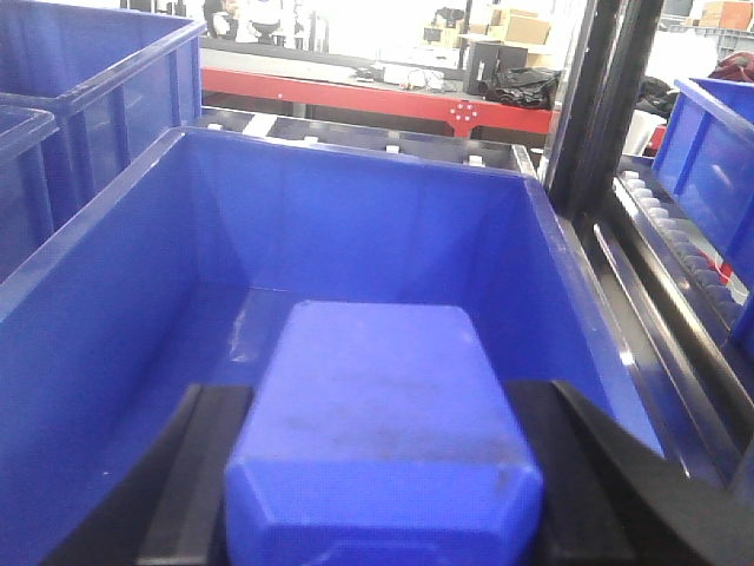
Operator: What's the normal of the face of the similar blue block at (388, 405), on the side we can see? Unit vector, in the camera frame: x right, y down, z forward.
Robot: [0.06, -0.91, -0.41]
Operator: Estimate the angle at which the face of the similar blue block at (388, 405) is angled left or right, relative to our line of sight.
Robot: Right by 6°
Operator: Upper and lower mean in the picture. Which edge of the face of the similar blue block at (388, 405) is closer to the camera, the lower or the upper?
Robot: Lower
